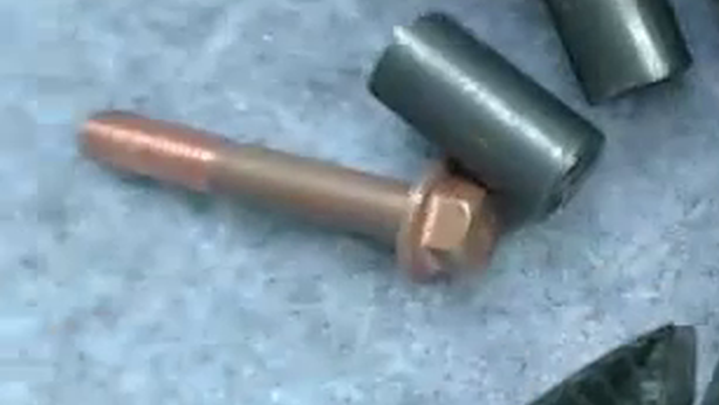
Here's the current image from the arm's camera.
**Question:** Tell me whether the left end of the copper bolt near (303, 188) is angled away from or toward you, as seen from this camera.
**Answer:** away

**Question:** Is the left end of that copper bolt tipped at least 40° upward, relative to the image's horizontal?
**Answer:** no

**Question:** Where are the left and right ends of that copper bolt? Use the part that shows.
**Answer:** (81, 127) and (497, 240)

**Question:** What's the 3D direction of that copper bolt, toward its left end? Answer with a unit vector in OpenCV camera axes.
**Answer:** (-0.80, -0.24, 0.55)

